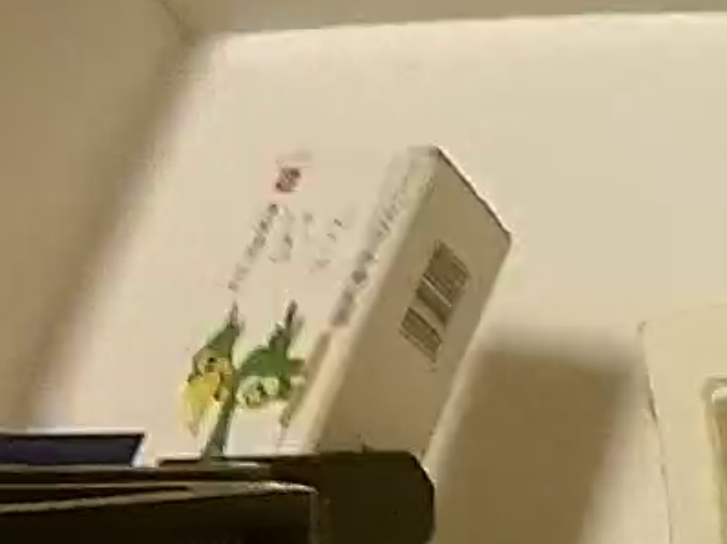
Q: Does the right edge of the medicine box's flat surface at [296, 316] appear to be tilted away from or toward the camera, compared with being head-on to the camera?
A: Toward.
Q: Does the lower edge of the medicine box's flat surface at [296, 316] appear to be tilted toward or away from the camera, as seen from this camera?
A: Toward.
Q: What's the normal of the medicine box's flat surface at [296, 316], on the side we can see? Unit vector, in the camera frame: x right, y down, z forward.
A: x=-0.54, y=-0.54, z=-0.64
